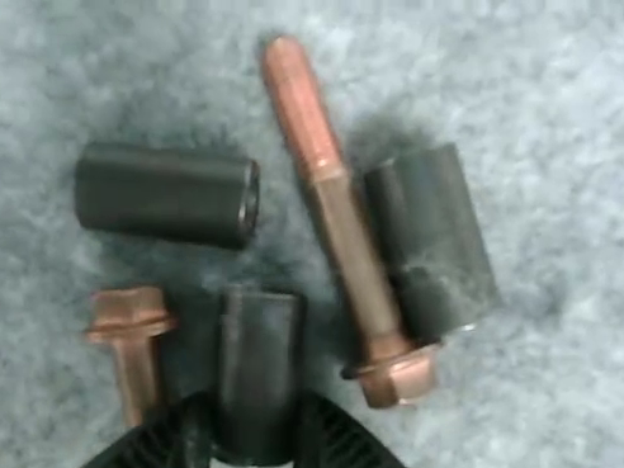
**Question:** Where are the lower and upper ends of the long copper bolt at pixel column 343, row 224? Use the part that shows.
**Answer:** column 408, row 400 and column 276, row 38

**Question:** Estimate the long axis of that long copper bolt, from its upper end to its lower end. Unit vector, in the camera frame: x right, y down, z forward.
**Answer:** x=0.34, y=0.92, z=-0.18

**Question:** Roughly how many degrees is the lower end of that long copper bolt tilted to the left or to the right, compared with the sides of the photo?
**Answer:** 20 degrees to the right

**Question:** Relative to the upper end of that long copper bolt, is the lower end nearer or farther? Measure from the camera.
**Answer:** nearer

